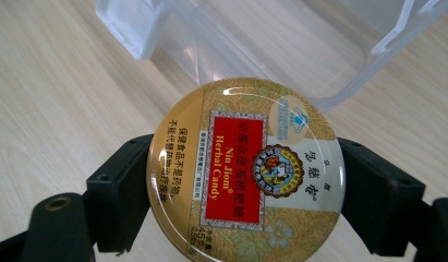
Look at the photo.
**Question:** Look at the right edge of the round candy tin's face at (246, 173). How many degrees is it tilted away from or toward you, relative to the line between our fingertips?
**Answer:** Toward me by 2 degrees.

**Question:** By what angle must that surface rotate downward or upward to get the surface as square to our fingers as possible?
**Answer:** Turn it downward by 33 degrees.

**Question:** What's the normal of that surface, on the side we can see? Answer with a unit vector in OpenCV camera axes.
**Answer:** x=0.01, y=-0.26, z=-0.97

